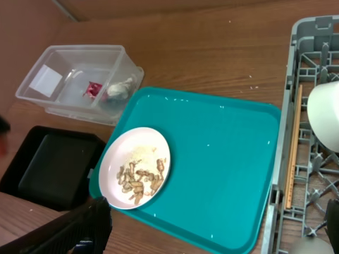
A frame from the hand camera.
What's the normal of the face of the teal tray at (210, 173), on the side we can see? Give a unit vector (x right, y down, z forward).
(-0.48, -0.41, -0.78)
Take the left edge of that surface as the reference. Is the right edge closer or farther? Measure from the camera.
closer
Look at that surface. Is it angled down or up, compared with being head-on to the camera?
up
